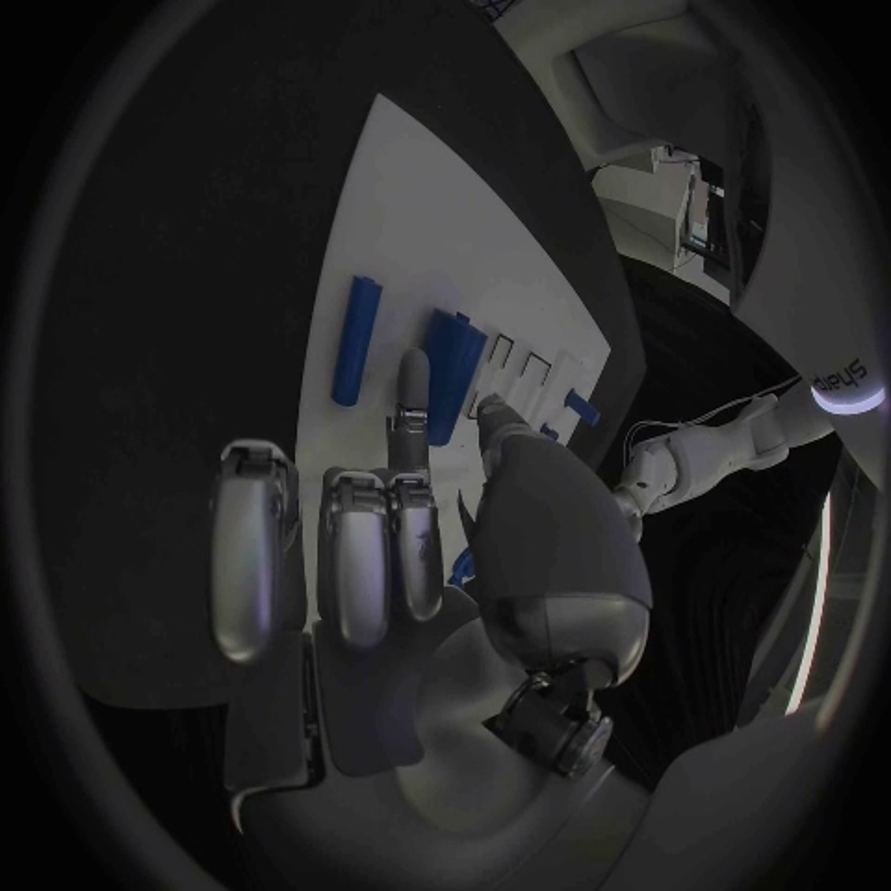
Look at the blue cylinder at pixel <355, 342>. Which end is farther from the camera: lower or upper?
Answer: Lower
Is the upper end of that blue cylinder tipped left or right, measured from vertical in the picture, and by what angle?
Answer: 12° right
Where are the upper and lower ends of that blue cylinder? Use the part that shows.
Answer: <370, 278> and <342, 405>
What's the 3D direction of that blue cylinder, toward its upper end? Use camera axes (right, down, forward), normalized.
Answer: x=0.37, y=-0.83, z=-0.41
